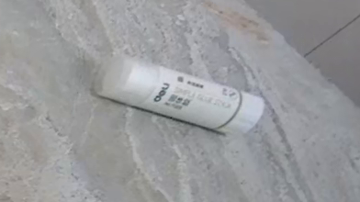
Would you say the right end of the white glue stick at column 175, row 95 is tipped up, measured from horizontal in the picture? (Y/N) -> N
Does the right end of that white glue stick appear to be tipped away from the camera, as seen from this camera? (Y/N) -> Y
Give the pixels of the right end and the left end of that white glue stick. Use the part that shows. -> column 258, row 120 and column 100, row 71
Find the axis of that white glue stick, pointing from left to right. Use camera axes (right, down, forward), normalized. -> x=0.75, y=0.34, z=0.56
